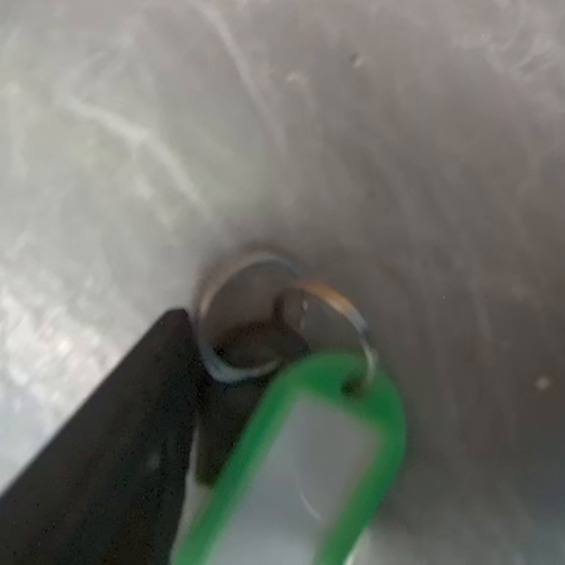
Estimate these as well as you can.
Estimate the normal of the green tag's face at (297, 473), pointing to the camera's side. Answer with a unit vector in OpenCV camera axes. (-0.04, 0.29, -0.96)
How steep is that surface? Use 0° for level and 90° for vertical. 6 degrees
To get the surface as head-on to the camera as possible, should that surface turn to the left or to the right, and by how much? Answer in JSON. {"turn": "none", "degrees": 0}
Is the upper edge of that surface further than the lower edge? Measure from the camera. no
